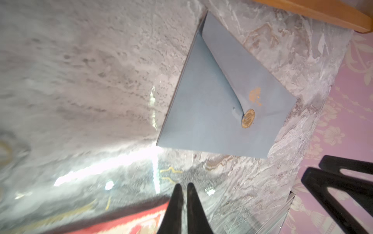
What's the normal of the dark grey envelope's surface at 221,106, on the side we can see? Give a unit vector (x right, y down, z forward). x=0.48, y=0.35, z=-0.80
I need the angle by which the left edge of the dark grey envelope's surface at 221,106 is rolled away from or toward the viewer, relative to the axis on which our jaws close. Toward by 28 deg
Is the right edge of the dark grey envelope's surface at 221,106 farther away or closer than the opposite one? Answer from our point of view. Farther away
